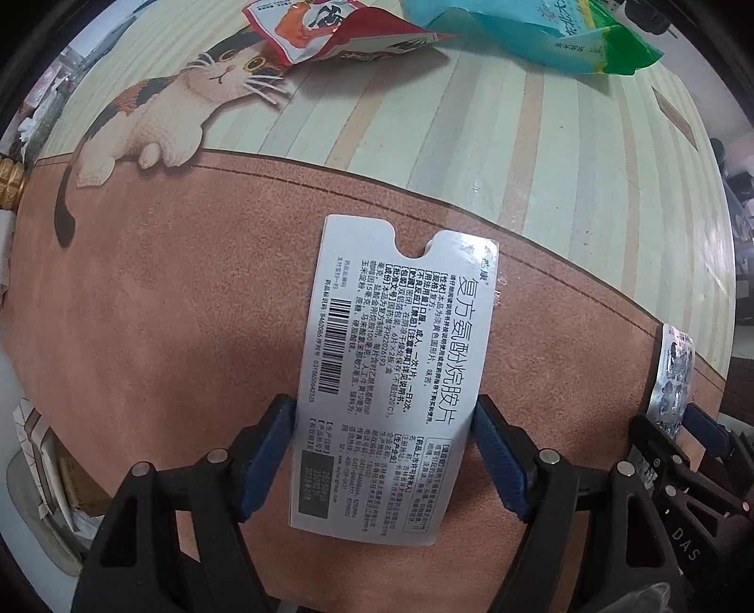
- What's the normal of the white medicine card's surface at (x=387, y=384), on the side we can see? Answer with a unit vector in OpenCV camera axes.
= (-0.04, -0.06, -1.00)
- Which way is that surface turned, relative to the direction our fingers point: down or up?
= Up
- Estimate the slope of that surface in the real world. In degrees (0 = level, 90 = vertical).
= 1°
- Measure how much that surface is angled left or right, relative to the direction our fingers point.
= 3° left
